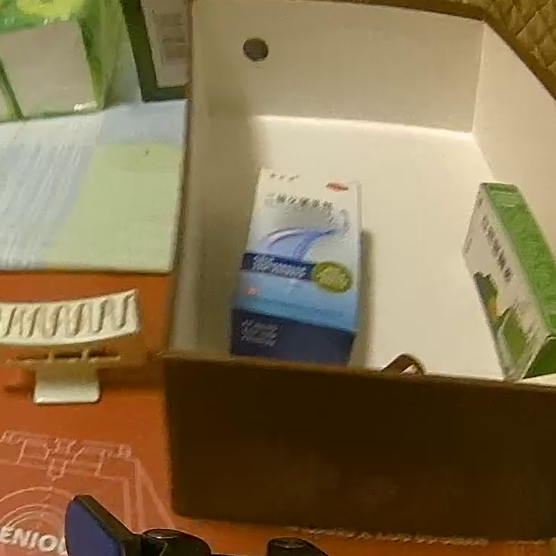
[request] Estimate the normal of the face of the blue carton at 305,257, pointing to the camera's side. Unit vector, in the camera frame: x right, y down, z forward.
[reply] x=0.09, y=-0.70, z=-0.71
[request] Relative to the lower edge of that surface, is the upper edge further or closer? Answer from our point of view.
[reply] Further.
